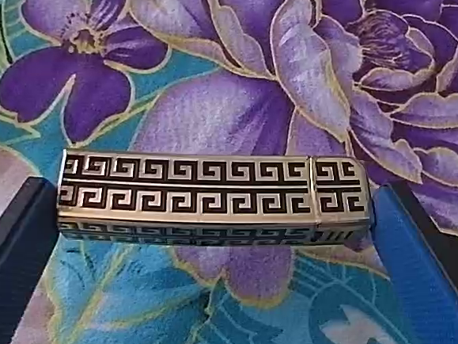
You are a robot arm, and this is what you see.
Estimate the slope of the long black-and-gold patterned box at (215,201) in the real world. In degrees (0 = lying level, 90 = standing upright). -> 3 degrees
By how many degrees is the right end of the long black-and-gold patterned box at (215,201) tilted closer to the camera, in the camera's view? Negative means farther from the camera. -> 3
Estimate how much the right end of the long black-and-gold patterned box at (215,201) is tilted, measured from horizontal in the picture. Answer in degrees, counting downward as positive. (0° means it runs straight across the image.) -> 3
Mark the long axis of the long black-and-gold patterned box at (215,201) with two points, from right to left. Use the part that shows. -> (373,204) and (57,188)
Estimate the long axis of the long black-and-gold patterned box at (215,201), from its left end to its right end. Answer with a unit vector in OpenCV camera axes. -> x=1.00, y=0.05, z=-0.01
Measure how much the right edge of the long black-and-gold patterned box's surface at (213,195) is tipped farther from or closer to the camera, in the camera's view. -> 2 degrees closer to the camera
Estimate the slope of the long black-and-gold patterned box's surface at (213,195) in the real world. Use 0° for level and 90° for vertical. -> 13 degrees
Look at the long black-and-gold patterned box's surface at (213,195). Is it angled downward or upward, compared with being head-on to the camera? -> upward
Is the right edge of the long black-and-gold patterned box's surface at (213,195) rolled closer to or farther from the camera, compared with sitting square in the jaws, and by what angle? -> 3 degrees closer to the camera
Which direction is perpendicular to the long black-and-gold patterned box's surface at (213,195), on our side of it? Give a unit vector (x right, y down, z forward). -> x=0.00, y=-0.57, z=-0.82
